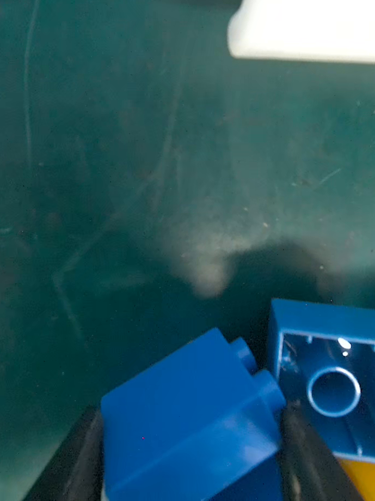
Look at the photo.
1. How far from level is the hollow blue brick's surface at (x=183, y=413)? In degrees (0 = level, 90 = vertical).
79°
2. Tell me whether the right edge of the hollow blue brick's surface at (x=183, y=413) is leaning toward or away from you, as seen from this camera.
Toward
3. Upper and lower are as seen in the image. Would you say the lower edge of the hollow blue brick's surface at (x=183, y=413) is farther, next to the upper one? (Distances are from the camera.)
No
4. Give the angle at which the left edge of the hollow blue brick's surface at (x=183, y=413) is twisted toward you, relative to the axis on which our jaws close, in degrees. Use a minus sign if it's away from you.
-20
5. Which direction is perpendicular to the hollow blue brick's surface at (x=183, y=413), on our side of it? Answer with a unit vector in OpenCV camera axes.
(-0.34, -0.77, -0.54)
